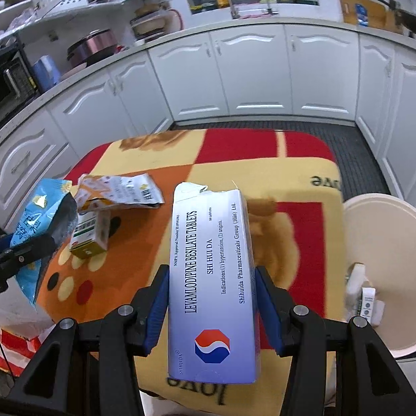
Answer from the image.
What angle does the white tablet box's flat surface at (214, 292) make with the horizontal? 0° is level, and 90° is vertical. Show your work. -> Normal (right, down, forward): (-0.28, -0.51, -0.81)
Up: (-0.23, -0.64, -0.74)
Result: 9 degrees
